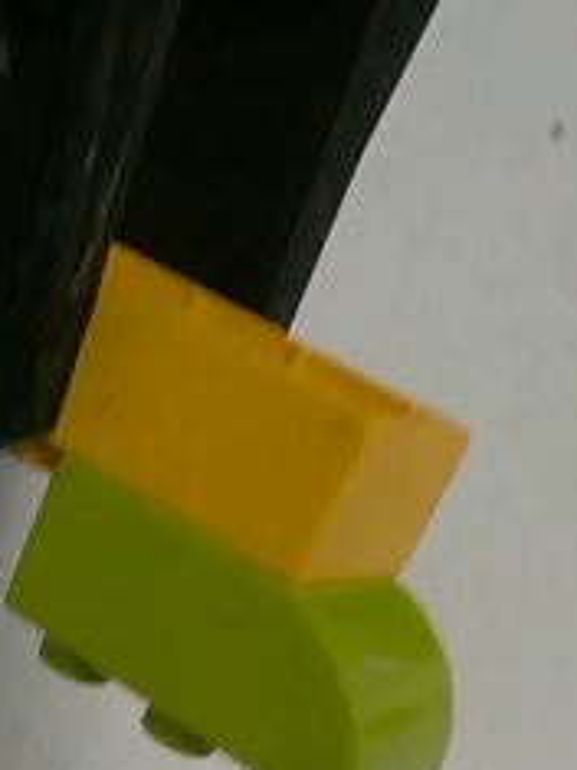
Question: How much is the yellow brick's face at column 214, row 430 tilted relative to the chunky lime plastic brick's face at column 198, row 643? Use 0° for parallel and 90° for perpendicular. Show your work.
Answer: Normal (right, down, forward): (-0.43, -0.07, -0.90)
Other normal: (-0.45, -0.06, -0.89)
Result: 2 degrees.

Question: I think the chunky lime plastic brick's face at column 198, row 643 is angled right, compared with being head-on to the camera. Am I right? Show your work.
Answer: Normal (right, down, forward): (-0.45, -0.06, -0.89)
Result: No.

